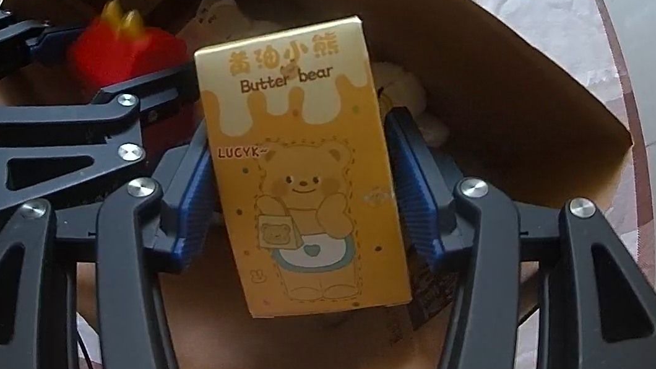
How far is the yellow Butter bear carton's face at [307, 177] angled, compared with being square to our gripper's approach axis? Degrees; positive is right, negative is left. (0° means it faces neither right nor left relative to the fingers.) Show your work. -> Normal (right, down, forward): [-0.06, 0.30, -0.95]
Fingers: [-0.05, -0.65, 0.76]
Result: -8
